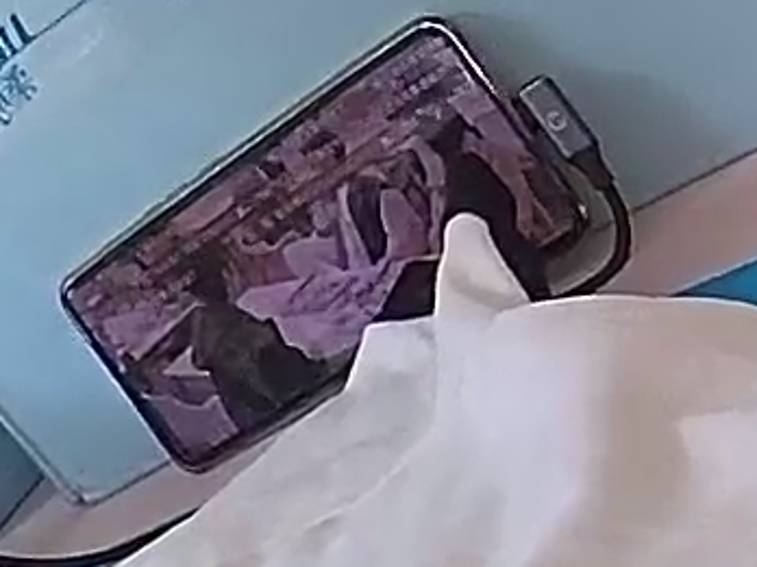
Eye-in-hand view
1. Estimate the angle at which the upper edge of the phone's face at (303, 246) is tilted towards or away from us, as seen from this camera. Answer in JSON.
{"direction": "towards", "degrees": 10}
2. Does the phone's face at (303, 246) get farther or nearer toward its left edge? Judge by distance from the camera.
Farther
